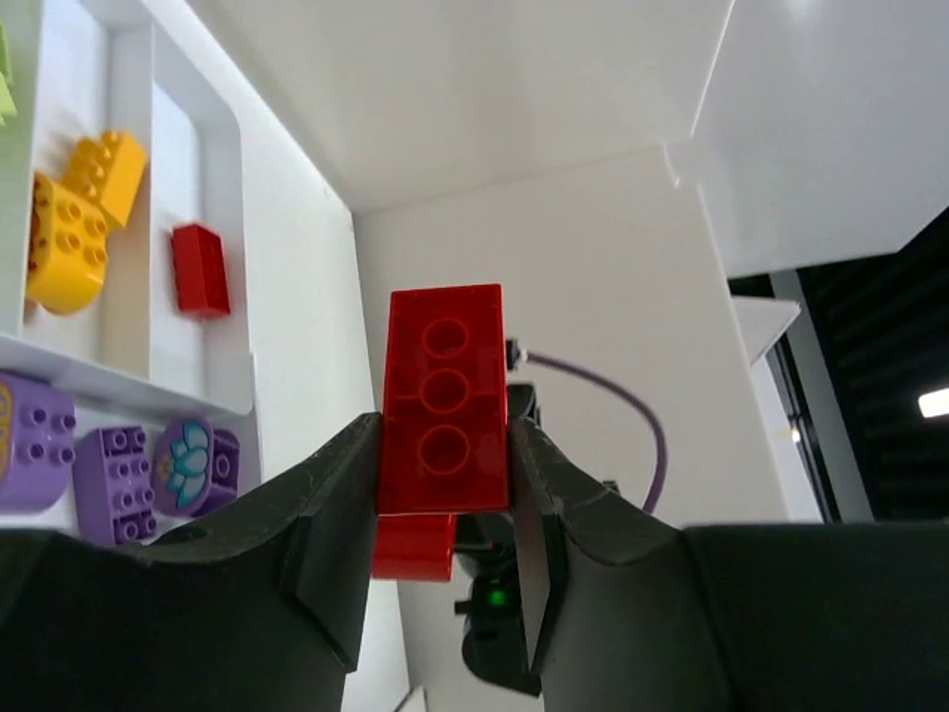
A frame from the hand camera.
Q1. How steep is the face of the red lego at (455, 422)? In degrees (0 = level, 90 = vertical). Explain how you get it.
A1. Normal (right, down, forward): [-0.09, -0.48, -0.88]
Up: [0.98, -0.19, -0.10]
Result: 85 deg

